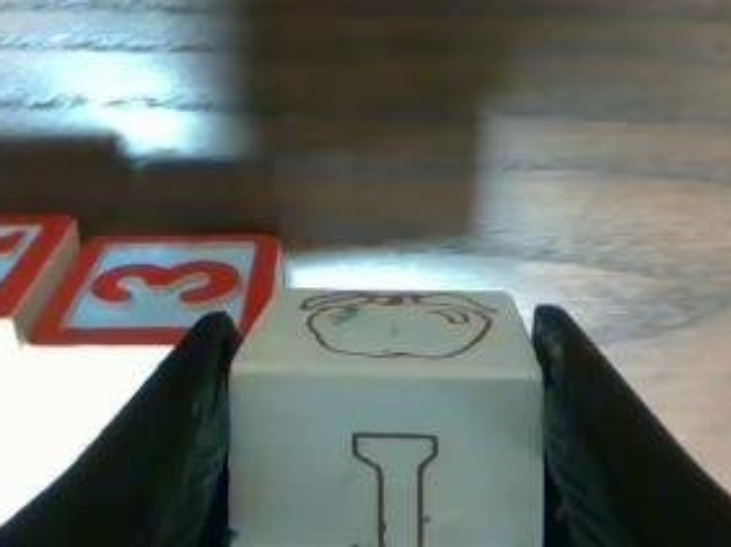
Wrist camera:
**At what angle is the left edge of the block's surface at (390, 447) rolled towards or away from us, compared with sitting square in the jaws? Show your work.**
Normal (right, down, forward): x=0.01, y=0.24, z=-0.97
Line between the fingertips: x=1.00, y=0.01, z=-0.01
Result: Towards by 1°.

